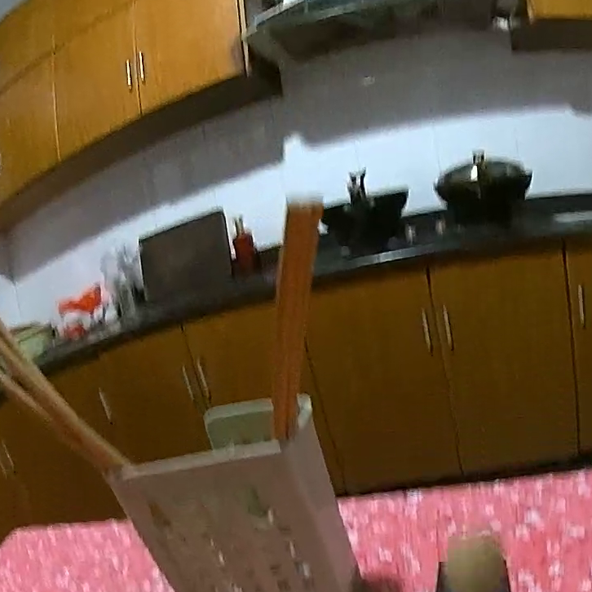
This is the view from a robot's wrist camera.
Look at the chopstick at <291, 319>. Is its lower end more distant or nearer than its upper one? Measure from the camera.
More distant
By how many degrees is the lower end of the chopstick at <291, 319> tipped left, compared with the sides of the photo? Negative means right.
5
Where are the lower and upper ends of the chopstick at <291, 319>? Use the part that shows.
<285, 441> and <305, 199>
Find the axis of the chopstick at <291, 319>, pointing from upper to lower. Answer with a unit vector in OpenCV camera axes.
x=-0.07, y=0.90, z=0.44
